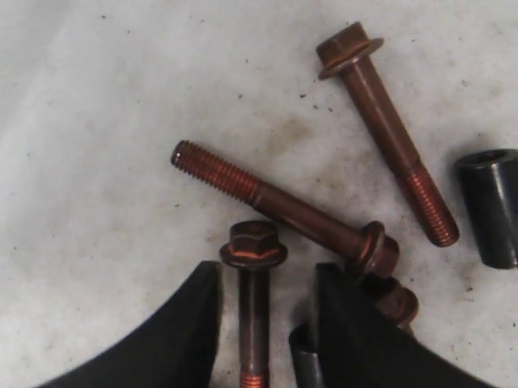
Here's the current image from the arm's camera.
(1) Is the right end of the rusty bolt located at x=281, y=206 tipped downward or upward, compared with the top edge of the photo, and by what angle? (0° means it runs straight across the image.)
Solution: 28 deg down
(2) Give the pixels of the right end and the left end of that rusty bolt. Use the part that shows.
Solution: x=394, y=266 and x=174, y=150
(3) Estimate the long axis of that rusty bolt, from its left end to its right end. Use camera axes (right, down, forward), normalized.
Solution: (0.88, 0.47, 0.06)
